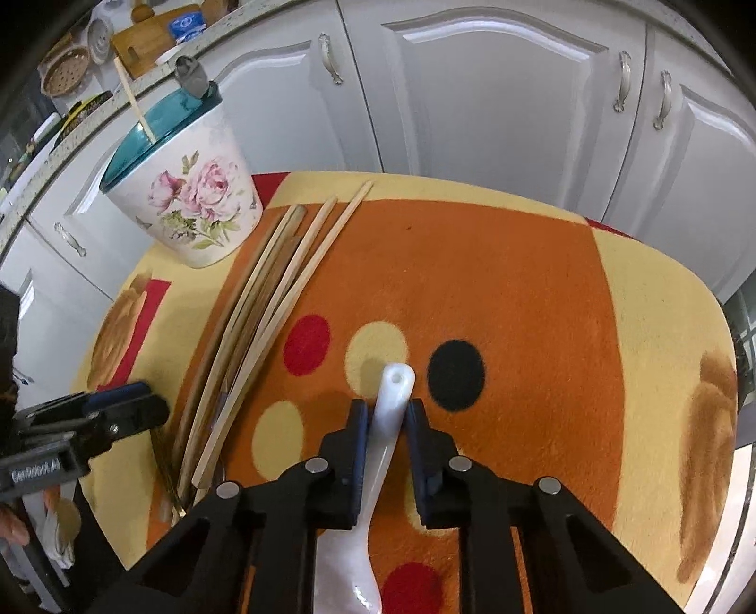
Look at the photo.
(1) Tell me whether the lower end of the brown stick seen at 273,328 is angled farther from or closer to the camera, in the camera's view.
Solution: closer
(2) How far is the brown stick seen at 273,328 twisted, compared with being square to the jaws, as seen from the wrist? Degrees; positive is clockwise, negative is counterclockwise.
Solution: 28
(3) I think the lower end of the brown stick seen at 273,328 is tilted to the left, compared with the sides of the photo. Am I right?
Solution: yes
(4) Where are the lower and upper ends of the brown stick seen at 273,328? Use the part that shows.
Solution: 196,487 and 372,181
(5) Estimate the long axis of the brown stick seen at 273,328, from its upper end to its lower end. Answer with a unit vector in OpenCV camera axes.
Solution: x=-0.38, y=0.80, z=-0.47
